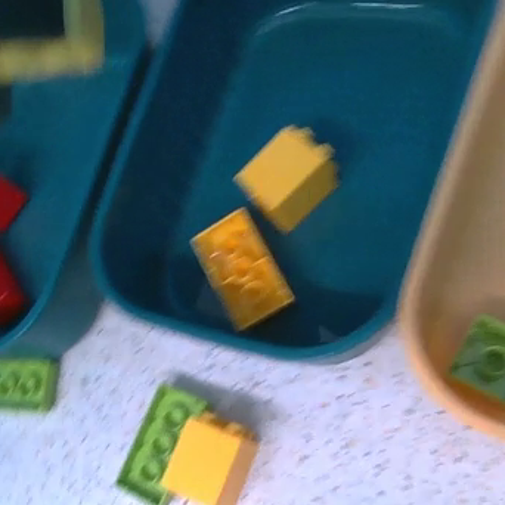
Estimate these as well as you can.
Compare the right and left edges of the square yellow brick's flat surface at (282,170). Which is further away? the left edge
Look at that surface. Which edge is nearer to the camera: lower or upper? the lower edge
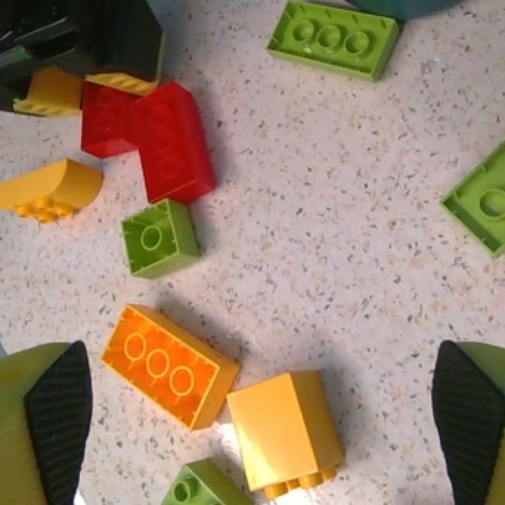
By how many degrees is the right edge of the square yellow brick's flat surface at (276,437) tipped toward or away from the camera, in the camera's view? 25 degrees toward the camera
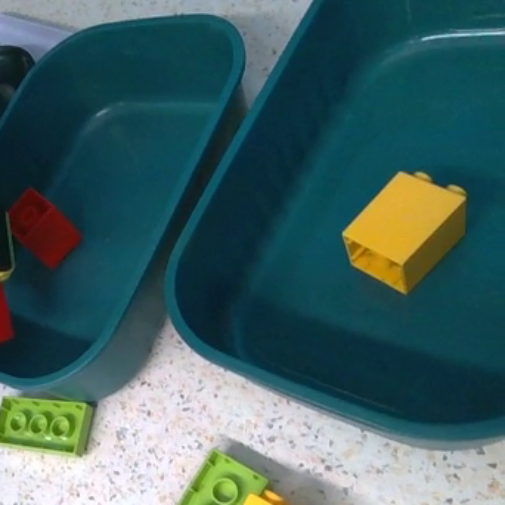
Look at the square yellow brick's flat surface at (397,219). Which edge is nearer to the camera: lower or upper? the lower edge
